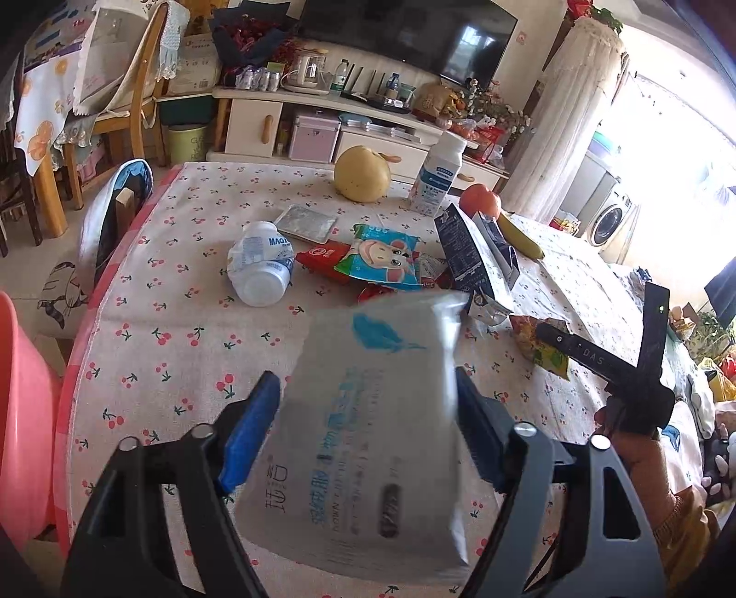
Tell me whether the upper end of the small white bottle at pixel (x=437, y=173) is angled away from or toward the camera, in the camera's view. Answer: toward
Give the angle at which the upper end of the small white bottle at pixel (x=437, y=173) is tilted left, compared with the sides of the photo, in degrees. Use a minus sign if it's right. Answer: -25
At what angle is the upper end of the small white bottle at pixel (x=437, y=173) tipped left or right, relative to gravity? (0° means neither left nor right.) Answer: 0 degrees
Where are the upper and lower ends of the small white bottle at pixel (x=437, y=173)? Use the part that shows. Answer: (x=455, y=134) and (x=419, y=213)
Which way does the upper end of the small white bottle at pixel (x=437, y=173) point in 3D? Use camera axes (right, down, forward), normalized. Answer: [0.32, -0.71, -0.63]
